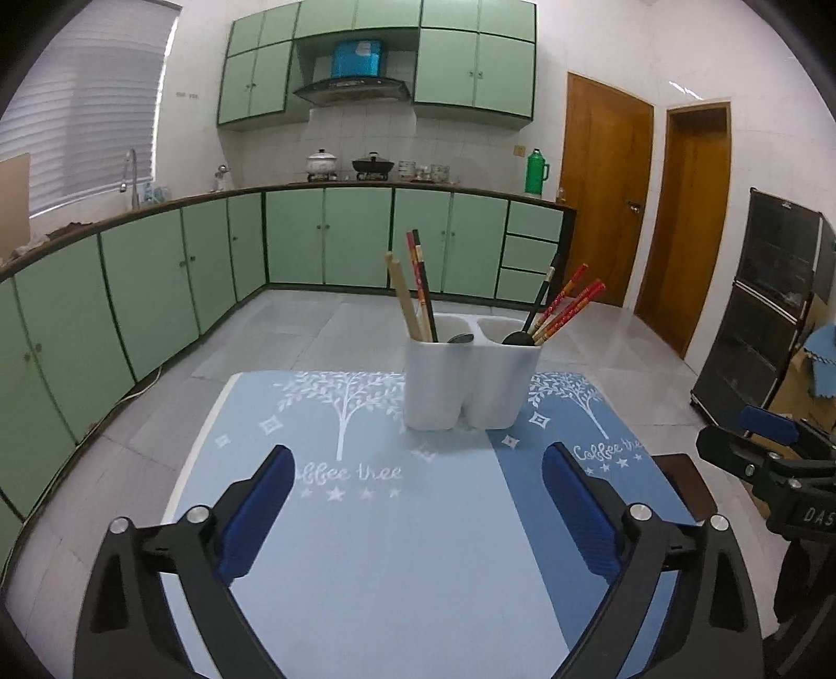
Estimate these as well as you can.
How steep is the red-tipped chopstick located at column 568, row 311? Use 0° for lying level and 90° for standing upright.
60°
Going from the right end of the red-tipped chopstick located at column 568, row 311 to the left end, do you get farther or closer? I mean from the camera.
farther
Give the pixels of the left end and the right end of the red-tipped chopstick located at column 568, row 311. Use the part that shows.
column 534, row 342 and column 600, row 280
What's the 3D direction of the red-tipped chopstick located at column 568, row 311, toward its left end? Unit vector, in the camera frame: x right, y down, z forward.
(-0.46, 0.60, 0.66)
